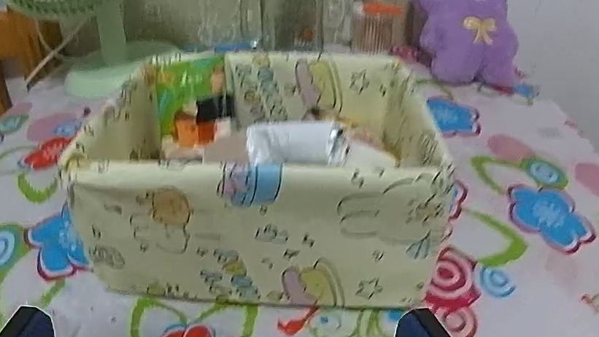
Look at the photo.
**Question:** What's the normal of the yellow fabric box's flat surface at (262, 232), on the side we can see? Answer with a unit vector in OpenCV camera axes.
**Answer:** [0.00, 0.57, -0.82]

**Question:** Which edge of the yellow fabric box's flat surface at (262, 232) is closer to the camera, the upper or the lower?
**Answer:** The upper edge.

